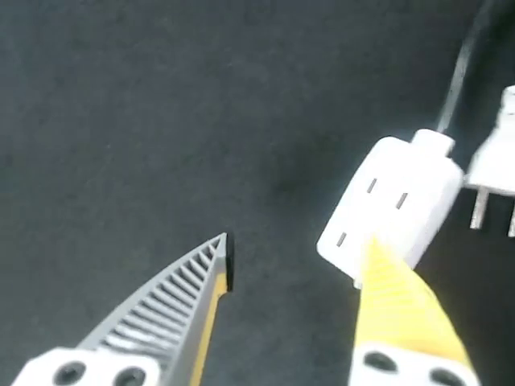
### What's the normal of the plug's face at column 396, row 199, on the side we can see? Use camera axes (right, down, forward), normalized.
[-0.04, -0.14, -0.99]

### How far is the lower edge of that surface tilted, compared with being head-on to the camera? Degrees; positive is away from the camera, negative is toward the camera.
-7

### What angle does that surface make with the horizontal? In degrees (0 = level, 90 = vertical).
14 deg.

